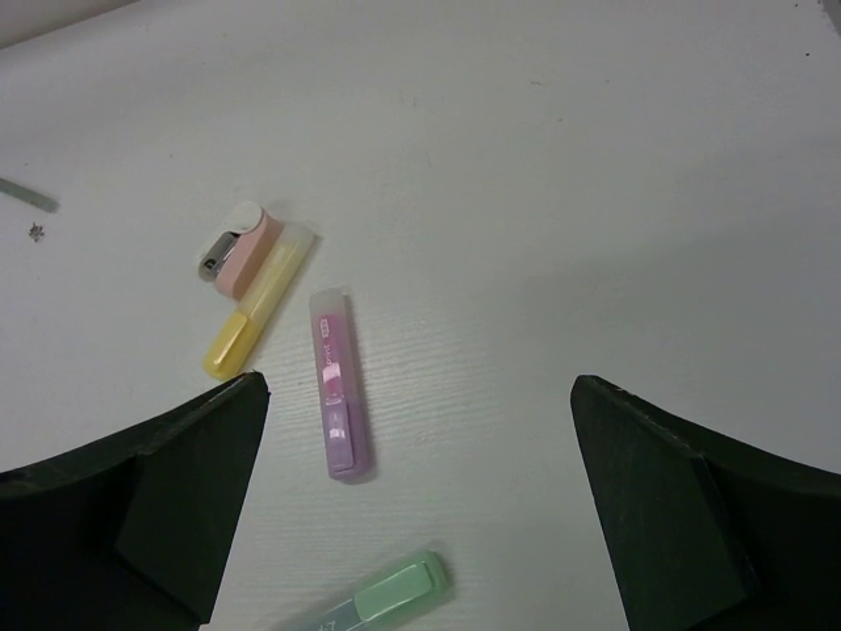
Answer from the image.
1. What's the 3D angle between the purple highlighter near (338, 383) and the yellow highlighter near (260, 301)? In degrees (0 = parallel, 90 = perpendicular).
38 degrees
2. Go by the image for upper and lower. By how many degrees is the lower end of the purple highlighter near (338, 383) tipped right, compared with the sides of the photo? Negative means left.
7
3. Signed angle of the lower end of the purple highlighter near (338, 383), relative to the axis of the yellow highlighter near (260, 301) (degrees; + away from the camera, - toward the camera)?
-14
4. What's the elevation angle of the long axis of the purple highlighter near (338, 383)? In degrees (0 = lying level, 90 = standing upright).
1 degree
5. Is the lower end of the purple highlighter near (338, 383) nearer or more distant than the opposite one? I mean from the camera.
nearer
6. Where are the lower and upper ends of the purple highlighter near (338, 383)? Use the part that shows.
(350, 480) and (326, 289)
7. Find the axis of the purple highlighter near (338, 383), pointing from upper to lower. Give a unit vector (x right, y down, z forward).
x=0.18, y=0.90, z=-0.41
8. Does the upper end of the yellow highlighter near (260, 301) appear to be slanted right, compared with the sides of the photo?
yes
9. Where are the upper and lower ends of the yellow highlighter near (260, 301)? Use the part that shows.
(304, 227) and (214, 377)
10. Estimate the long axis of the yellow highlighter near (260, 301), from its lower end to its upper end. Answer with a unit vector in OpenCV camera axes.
x=0.44, y=-0.86, z=0.25
